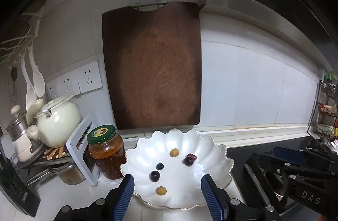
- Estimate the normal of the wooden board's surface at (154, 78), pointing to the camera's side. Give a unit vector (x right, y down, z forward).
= [0.06, 0.35, -0.94]
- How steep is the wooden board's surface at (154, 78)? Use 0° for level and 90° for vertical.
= 89°
